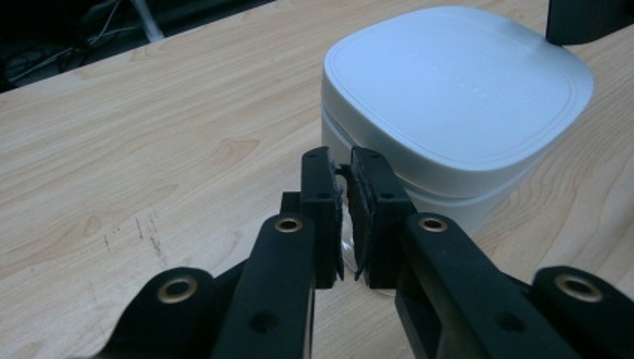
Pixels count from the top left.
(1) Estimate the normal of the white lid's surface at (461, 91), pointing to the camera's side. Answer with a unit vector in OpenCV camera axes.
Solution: (-0.03, -0.56, -0.83)
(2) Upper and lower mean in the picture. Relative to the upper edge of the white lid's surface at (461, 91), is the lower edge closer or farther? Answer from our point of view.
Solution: Closer.
